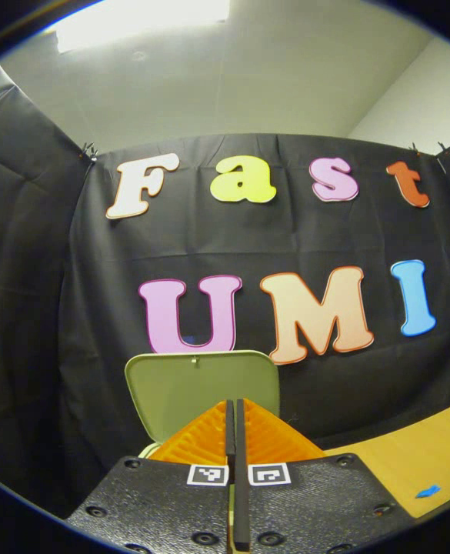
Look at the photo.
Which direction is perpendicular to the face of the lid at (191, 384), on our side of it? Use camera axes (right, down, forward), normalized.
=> (-0.01, -0.02, -1.00)
